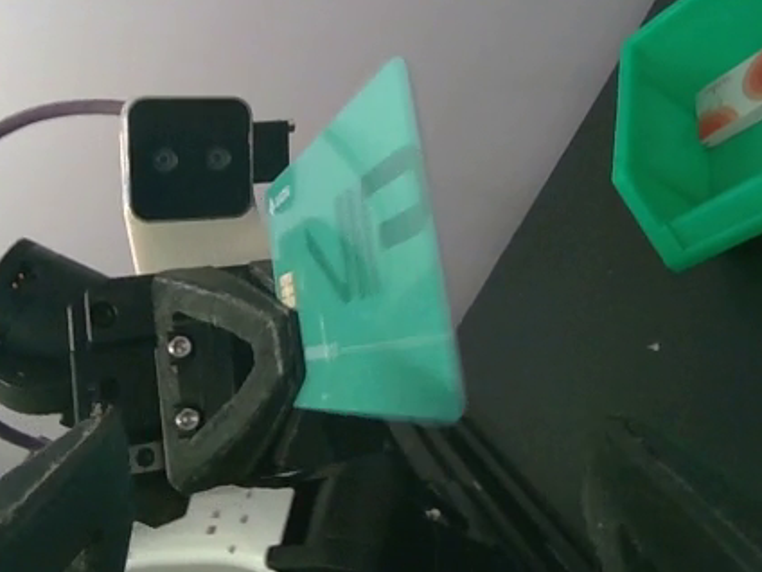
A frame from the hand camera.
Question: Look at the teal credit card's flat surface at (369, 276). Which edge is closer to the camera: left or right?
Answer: The right edge.

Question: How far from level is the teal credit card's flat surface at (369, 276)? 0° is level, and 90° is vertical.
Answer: 32 degrees.

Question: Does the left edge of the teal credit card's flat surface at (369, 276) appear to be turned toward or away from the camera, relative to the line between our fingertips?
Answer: Away from the camera.

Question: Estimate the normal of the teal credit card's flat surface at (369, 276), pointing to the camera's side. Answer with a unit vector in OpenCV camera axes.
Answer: (-0.90, 0.07, -0.42)

